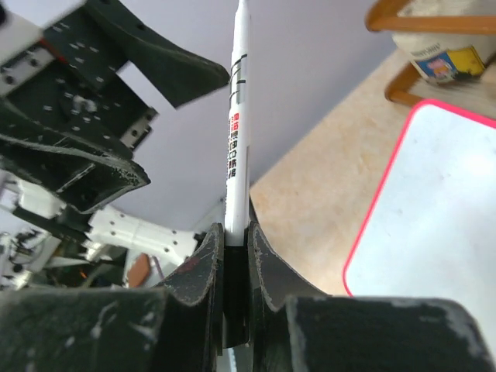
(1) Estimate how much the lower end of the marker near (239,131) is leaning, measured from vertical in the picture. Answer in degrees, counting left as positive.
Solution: 2
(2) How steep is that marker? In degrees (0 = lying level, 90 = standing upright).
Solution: 21°.
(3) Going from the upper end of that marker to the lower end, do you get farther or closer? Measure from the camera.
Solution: Closer.
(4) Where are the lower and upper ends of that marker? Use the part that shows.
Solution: (235,246) and (243,0)
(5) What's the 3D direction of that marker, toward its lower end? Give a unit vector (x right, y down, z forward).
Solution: [-0.02, 0.98, -0.20]
